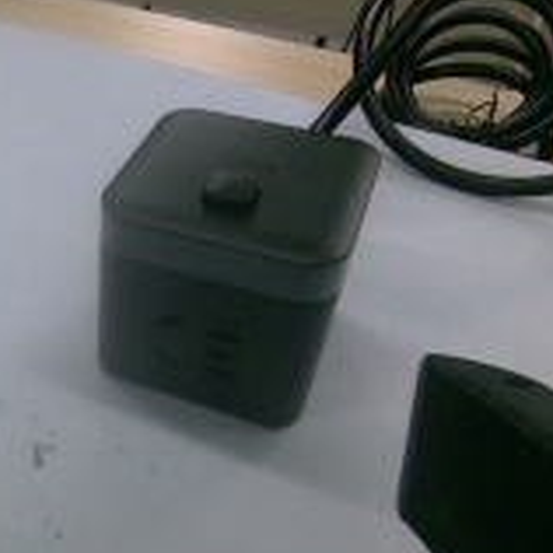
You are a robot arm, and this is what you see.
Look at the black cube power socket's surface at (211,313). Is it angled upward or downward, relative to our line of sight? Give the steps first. Normal (right, down, forward): x=-0.22, y=0.56, z=-0.80
Result: down
